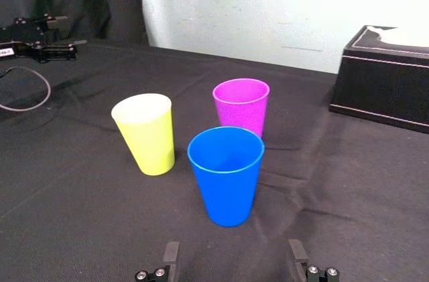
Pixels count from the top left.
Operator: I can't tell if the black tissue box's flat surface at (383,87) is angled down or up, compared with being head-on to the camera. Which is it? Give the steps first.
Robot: Normal (right, down, forward): x=-0.57, y=0.52, z=-0.63
Result: down
